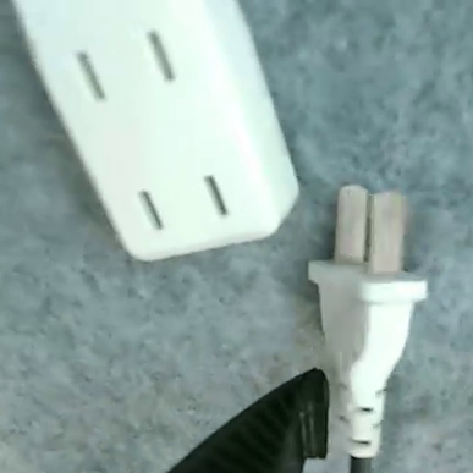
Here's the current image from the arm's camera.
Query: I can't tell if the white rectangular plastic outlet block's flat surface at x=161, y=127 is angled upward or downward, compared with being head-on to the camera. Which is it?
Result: down
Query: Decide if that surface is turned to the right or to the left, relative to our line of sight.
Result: left
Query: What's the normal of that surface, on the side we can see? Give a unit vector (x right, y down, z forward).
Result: (-0.25, 0.39, -0.89)
